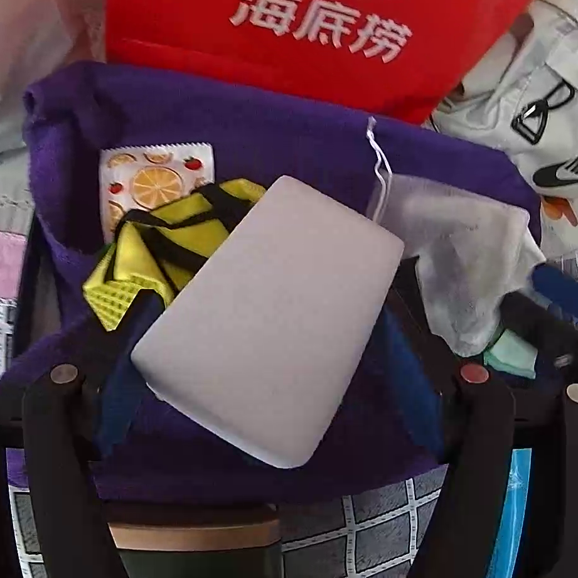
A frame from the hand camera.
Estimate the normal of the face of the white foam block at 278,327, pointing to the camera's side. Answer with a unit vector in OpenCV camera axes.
(0.22, -0.44, -0.87)
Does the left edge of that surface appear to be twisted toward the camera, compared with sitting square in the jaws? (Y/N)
Y
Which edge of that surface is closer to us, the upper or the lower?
lower
